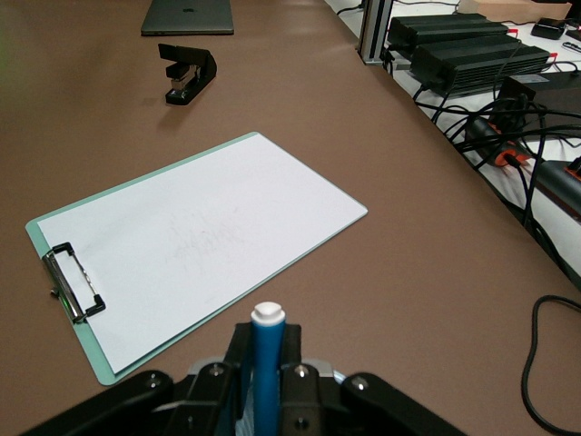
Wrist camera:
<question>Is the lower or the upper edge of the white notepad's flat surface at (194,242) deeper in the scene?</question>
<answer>upper</answer>
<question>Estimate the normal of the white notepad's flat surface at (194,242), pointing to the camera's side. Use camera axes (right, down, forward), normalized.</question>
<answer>(0.05, -0.71, -0.70)</answer>
